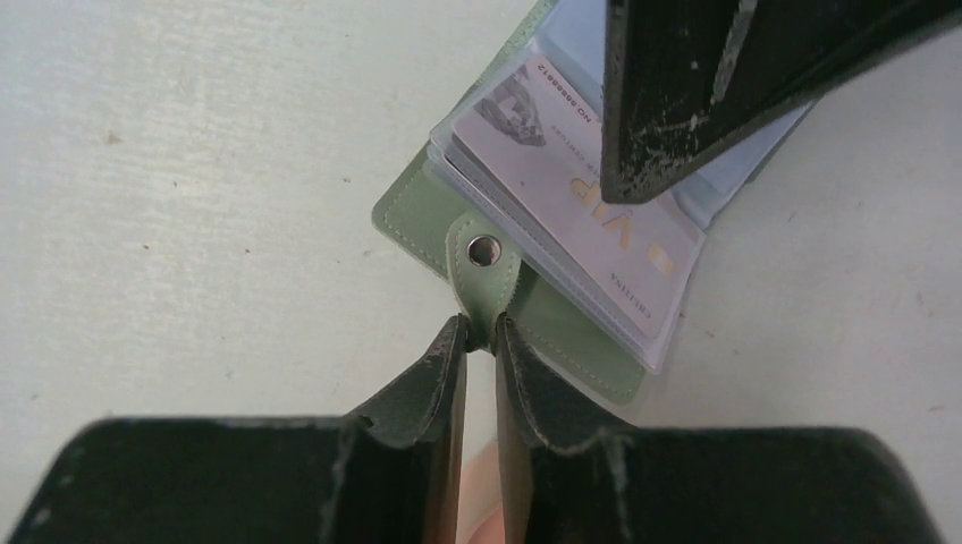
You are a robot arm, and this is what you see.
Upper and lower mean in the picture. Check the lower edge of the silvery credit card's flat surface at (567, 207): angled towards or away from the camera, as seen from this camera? towards the camera
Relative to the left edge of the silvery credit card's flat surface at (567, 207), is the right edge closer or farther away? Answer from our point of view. farther away
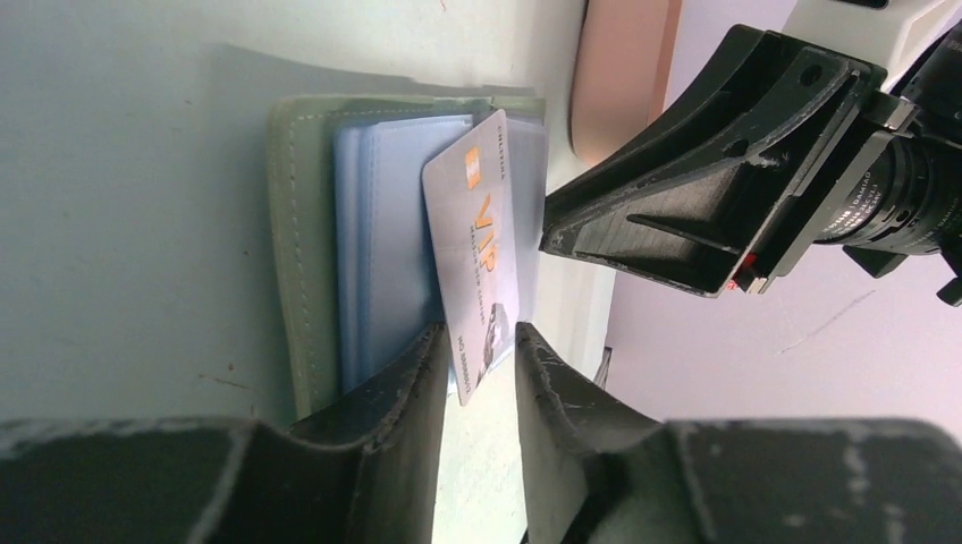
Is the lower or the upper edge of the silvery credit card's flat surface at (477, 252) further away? the lower edge
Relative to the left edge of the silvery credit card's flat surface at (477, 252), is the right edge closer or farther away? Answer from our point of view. farther away
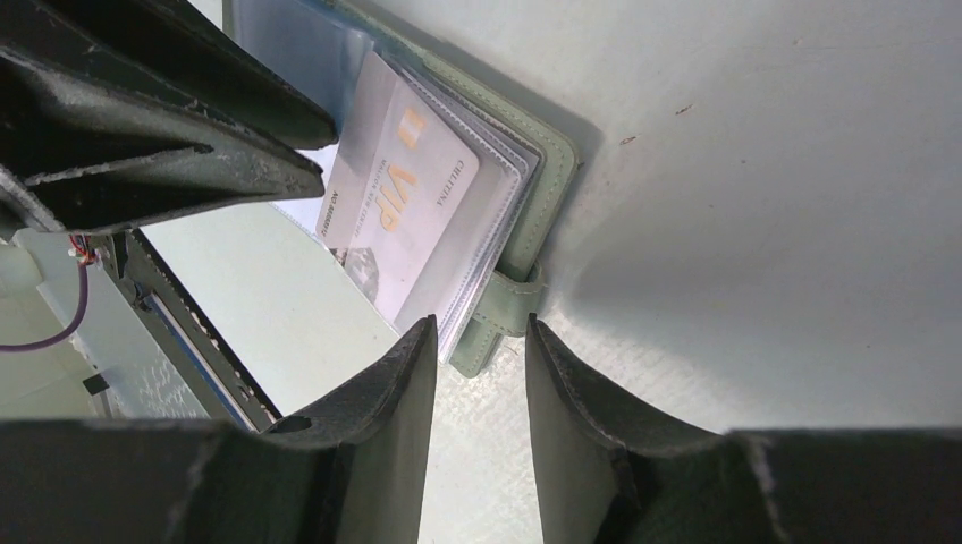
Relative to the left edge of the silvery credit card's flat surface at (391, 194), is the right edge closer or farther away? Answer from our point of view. closer
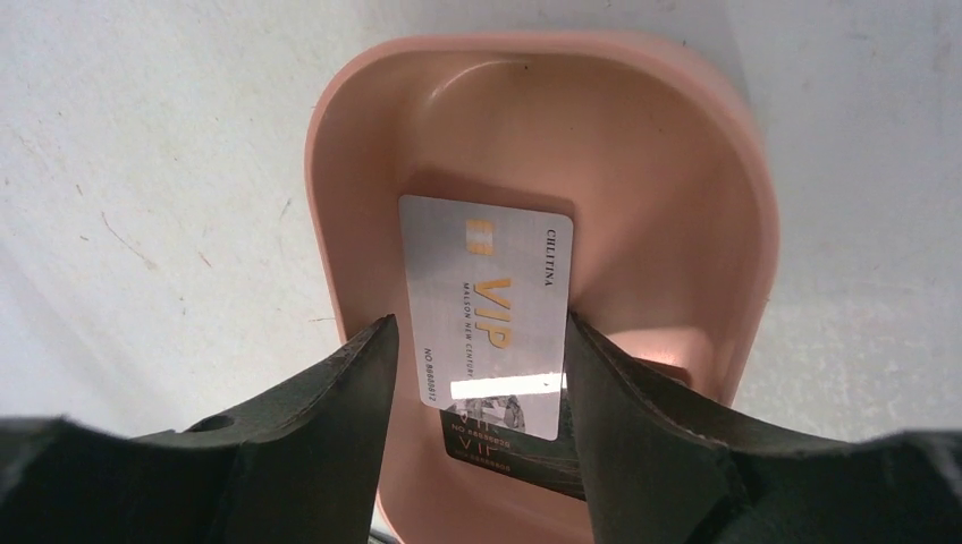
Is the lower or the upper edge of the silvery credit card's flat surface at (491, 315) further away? the lower edge
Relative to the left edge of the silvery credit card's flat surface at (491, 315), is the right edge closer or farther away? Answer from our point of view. closer
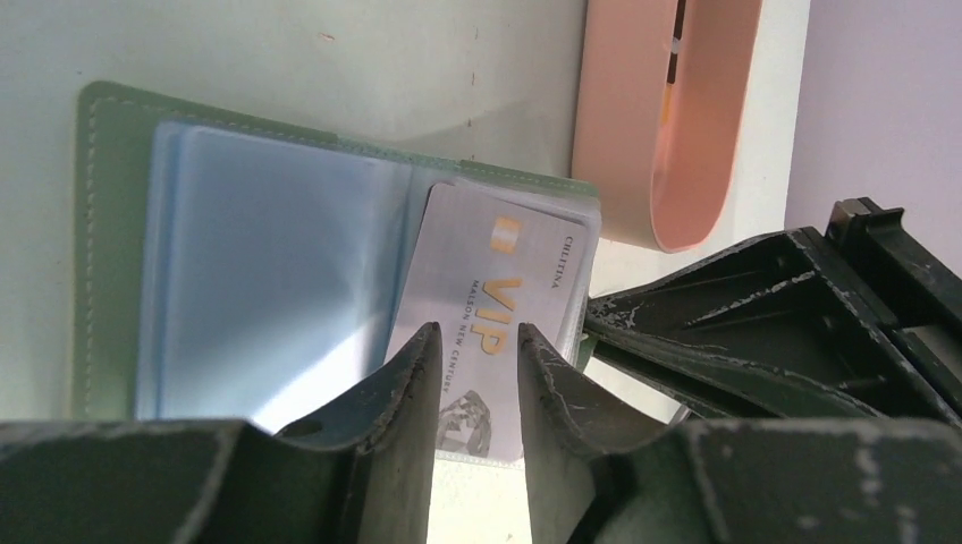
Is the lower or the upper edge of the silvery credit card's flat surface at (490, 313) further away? the lower edge
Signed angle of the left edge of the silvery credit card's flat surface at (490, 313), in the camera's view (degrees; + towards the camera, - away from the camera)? 8
